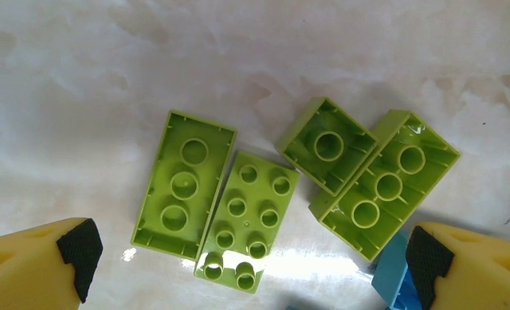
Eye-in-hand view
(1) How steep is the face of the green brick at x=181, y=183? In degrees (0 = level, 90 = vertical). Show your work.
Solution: Normal (right, down, forward): (0.09, 0.17, -0.98)
Up: (0.08, 0.16, -0.98)
Result: 1°
